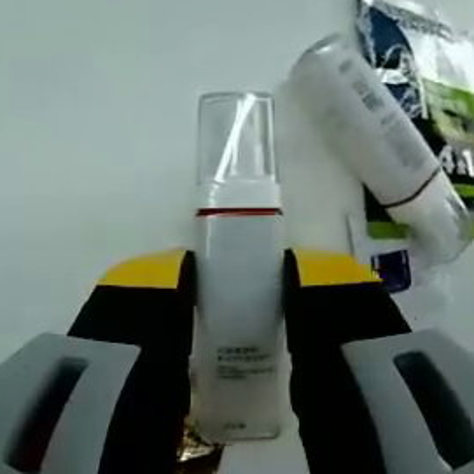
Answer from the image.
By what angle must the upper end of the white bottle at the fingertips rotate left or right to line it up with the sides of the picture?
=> 0 deg
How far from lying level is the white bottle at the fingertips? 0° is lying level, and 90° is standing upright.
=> 0 deg
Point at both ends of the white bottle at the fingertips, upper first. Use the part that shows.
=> x=236, y=93 and x=237, y=441
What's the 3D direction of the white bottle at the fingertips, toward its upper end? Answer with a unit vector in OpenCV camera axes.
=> x=-0.01, y=-1.00, z=0.05
